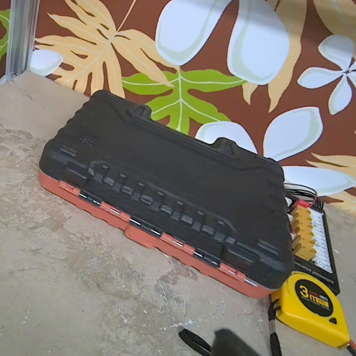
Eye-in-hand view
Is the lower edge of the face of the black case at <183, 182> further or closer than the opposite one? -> closer
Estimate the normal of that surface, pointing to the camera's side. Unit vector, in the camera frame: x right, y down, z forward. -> x=0.39, y=-0.74, z=-0.55
